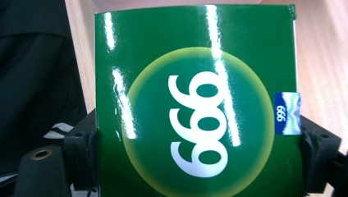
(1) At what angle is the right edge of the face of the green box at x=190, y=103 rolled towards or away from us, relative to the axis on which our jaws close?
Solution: Towards us by 1°
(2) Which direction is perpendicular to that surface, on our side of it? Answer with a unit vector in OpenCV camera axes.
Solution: [0.00, -0.01, -1.00]
